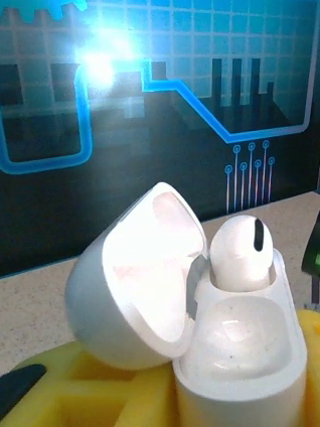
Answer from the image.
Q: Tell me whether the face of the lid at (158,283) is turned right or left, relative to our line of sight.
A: right
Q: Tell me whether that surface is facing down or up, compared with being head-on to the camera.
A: up
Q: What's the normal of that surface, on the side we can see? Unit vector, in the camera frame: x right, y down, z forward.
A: x=0.77, y=-0.50, z=-0.40
